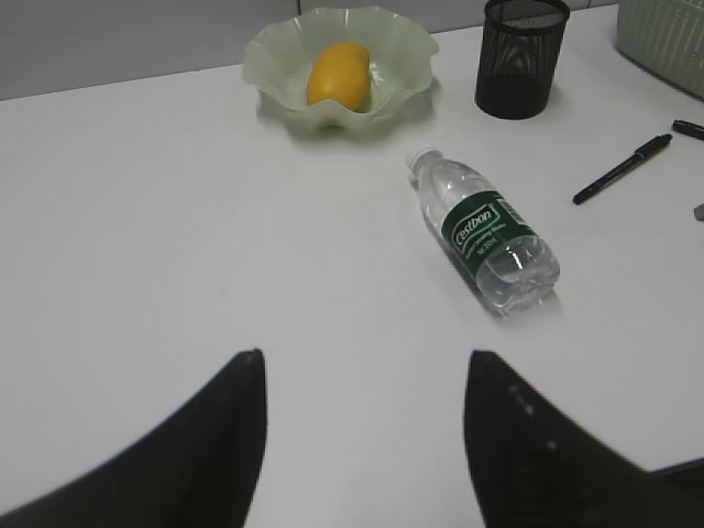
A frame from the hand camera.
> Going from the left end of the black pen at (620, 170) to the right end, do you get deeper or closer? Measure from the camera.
deeper
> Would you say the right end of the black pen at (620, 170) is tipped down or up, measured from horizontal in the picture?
up
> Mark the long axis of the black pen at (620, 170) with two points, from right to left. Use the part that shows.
(670, 135) and (574, 202)
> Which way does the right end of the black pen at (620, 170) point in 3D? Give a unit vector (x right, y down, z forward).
(0.80, -0.50, 0.33)
